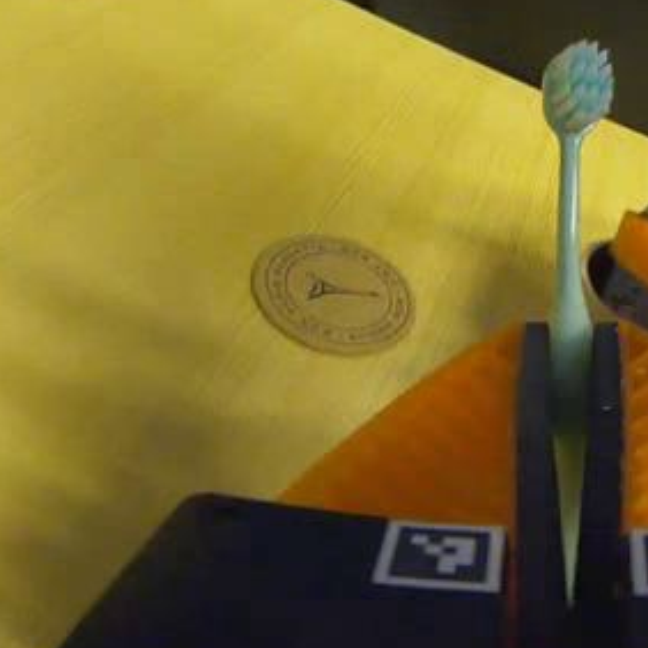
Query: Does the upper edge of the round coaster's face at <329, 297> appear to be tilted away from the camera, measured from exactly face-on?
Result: Yes
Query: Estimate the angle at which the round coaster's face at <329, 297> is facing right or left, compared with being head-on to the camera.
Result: 16° right
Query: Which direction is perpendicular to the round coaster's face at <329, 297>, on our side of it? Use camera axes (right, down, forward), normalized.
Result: [0.22, -0.55, -0.81]
